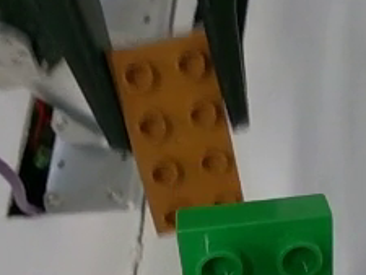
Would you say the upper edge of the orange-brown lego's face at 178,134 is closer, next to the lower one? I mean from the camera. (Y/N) Y
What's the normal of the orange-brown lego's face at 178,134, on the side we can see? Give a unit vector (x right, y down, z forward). (0.06, 0.29, -0.96)
